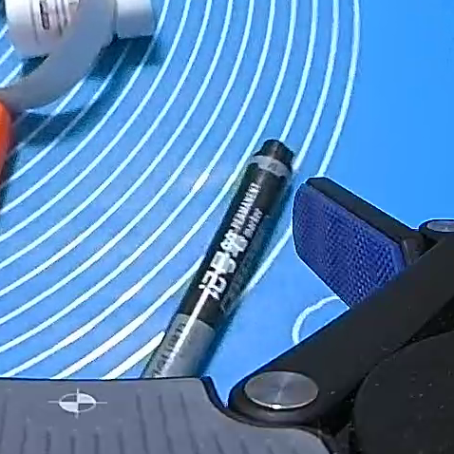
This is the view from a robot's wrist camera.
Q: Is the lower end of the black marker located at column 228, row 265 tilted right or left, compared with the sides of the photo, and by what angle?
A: 27° left
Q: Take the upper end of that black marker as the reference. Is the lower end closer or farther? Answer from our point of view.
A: closer
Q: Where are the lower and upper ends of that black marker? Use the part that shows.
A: column 164, row 385 and column 286, row 143
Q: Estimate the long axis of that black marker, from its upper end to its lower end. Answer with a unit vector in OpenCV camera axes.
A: x=-0.40, y=0.82, z=-0.40
